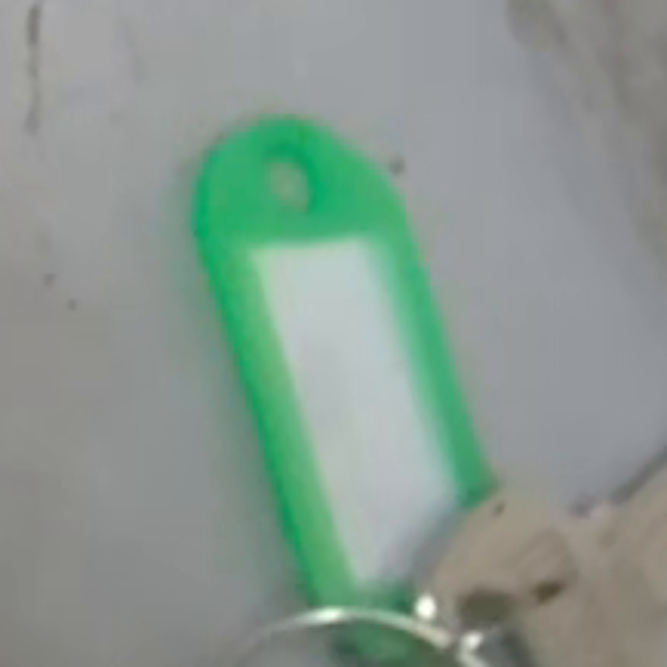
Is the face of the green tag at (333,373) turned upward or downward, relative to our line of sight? Up.
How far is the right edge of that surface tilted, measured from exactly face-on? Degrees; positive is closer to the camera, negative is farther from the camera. -44
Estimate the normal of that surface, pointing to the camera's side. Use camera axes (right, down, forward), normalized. (0.68, -0.25, -0.69)
